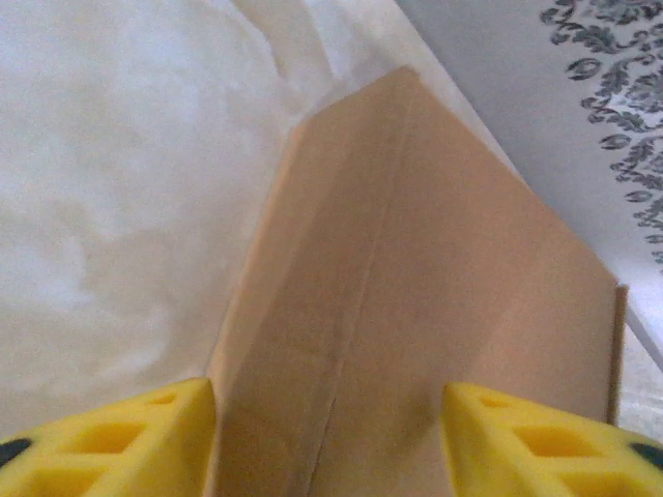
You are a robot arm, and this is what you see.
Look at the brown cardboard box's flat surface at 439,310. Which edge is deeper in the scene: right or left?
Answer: right
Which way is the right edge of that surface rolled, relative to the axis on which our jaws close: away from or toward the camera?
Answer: away
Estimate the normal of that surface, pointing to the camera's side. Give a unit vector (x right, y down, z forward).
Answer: [0.62, -0.07, -0.78]
